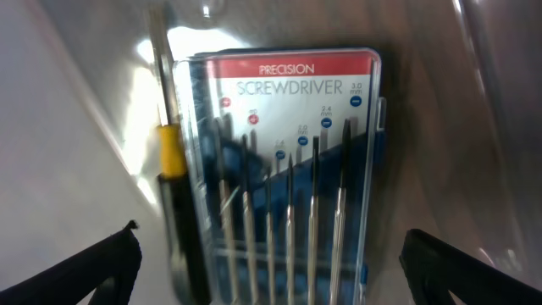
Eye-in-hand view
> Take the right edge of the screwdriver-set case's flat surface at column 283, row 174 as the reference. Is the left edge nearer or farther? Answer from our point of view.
Farther
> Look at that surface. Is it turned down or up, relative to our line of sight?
Down
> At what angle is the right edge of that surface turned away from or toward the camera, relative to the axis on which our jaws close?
12° toward the camera
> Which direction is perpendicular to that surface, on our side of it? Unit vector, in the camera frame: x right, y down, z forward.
[-0.20, 0.32, -0.93]
